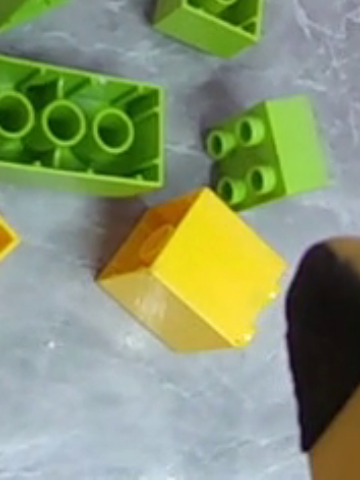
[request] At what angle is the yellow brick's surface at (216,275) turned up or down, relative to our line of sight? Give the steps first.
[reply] Normal (right, down, forward): (0.57, -0.08, -0.82)
Result: 3° up
